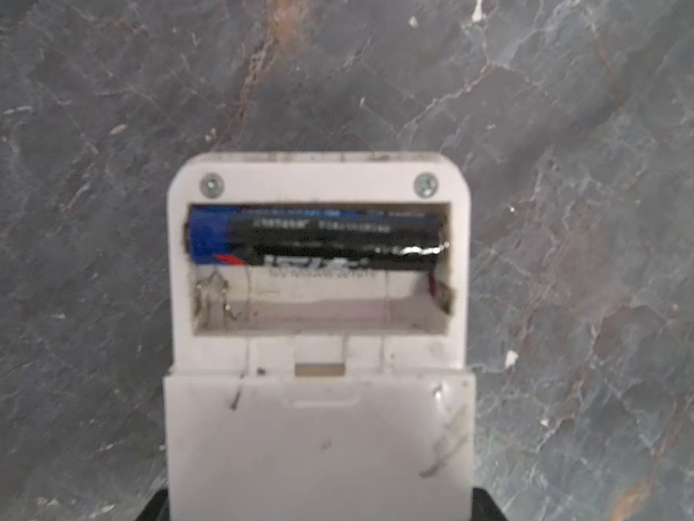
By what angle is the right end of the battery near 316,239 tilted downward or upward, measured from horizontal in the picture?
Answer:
2° down
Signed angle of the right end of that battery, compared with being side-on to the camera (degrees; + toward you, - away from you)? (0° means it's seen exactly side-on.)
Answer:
-1
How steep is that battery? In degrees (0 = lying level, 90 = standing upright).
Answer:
4°
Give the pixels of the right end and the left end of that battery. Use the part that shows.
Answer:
447,245 and 186,234
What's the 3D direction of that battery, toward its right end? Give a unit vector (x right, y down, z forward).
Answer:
x=1.00, y=0.04, z=0.09
